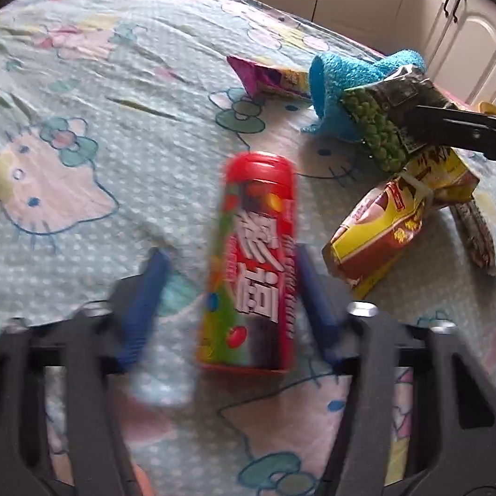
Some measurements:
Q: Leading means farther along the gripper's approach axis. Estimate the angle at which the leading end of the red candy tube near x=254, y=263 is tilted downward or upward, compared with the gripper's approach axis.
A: Upward by 41 degrees.
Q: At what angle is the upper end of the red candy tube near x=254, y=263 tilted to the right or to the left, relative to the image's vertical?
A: To the right by 5 degrees.
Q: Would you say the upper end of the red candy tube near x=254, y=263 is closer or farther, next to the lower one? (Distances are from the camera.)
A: Farther.
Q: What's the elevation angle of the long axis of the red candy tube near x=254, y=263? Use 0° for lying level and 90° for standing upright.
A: 1 degree.
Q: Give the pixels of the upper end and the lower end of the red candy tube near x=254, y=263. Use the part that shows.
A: x=262, y=152 and x=243, y=372
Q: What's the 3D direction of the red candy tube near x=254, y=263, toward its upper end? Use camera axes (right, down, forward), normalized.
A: (0.09, -0.93, 0.37)
